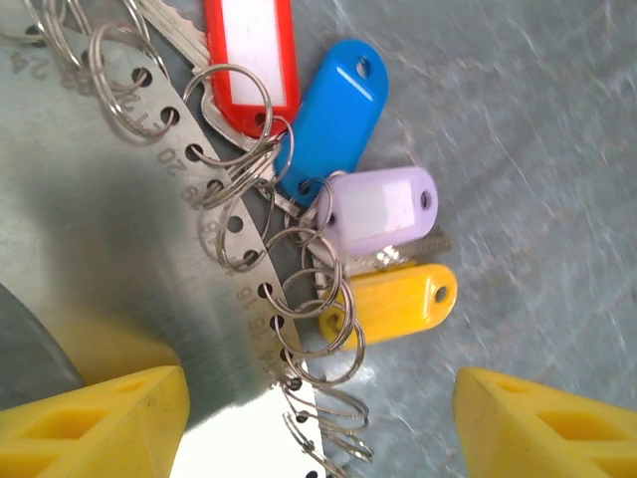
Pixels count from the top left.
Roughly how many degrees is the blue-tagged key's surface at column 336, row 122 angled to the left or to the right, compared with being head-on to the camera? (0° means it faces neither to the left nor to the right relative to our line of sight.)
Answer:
Right by 29 degrees.
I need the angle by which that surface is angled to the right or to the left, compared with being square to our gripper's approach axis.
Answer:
Right by 29 degrees.
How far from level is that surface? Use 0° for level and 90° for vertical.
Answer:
1 degree.
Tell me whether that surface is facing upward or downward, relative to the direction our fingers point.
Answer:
Up.
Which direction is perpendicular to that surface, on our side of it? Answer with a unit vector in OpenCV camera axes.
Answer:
x=0.45, y=0.08, z=-0.89
